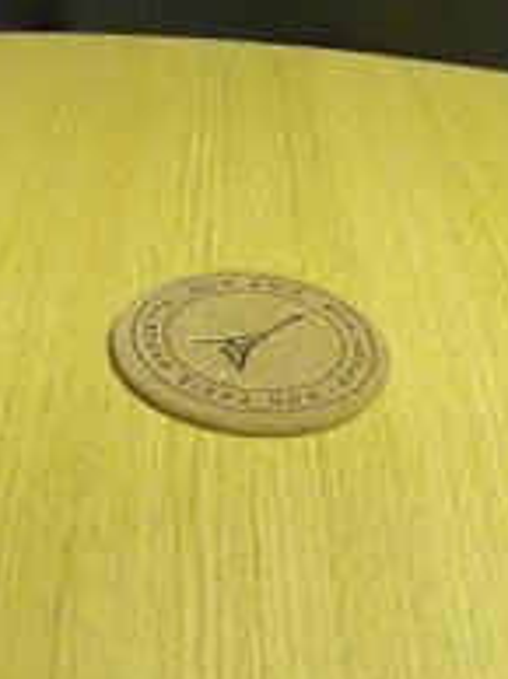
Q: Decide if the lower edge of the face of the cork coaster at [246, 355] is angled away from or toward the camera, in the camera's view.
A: Toward.
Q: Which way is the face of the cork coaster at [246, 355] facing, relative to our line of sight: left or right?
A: Right.
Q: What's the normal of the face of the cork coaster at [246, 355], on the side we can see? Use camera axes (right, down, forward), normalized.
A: (0.14, -0.80, -0.58)
